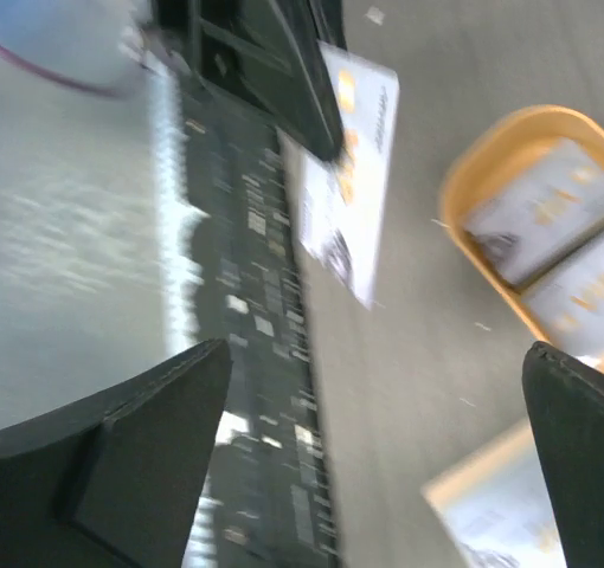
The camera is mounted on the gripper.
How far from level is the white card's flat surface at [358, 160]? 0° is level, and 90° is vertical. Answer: 36°
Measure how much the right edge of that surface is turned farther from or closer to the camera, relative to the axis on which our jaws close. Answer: 54° closer to the camera
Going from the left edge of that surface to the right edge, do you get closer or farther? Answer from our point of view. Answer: closer
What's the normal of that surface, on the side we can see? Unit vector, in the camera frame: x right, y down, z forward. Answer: x=-0.88, y=0.17, z=-0.44
